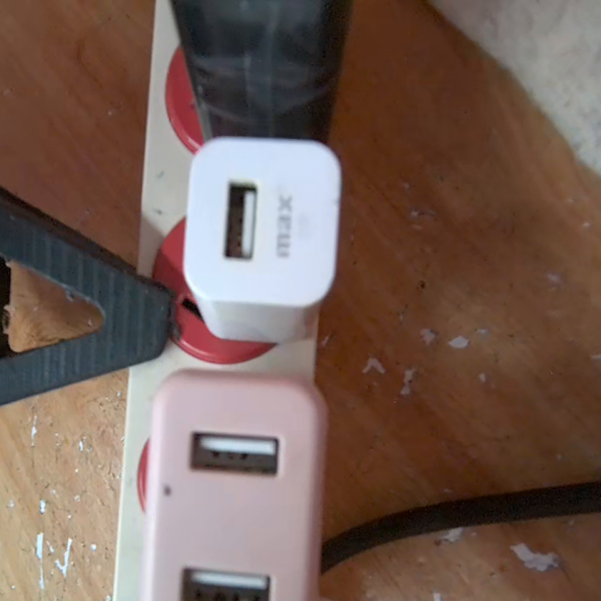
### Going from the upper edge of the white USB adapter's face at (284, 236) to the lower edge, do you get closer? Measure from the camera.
Yes.

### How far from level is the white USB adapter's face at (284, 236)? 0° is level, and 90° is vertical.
24 deg.

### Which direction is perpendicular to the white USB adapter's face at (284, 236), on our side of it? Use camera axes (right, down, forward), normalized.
[0.08, -0.22, -0.97]

